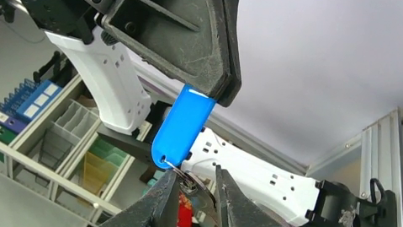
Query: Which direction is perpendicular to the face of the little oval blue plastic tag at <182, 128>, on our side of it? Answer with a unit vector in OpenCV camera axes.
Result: (-0.50, -0.40, -0.77)
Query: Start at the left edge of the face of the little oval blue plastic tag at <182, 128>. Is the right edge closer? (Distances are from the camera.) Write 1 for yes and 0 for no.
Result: 1
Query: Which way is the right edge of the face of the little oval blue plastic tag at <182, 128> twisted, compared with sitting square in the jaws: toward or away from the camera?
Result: Toward
